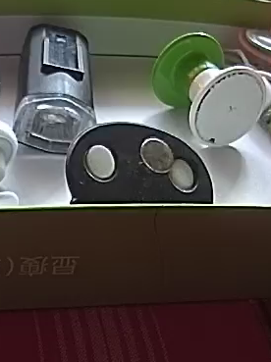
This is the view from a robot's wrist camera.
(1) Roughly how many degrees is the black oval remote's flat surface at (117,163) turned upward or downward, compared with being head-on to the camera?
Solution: upward by 29 degrees
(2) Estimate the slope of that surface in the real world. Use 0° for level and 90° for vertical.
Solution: 26 degrees
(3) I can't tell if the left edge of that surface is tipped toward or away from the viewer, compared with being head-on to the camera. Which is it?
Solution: toward the viewer
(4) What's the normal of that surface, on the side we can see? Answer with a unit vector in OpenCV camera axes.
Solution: [0.27, -0.45, -0.85]
